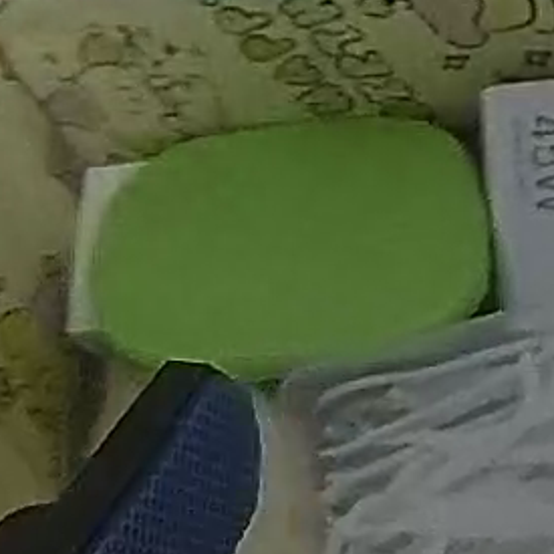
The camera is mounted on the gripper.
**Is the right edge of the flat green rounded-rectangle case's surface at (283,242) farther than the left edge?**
Nope

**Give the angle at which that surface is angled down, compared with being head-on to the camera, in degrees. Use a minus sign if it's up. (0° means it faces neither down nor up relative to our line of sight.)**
-38

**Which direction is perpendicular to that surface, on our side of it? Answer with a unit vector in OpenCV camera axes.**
(-0.25, -0.58, -0.78)

